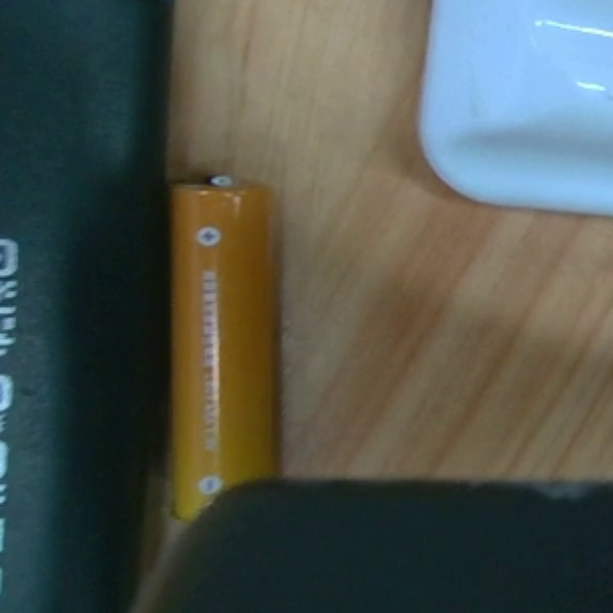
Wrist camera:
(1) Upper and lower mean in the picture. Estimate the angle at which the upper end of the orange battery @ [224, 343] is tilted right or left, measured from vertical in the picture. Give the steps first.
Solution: Ends: upper [226, 177]; lower [221, 514]
Result: Right by 1 degree.
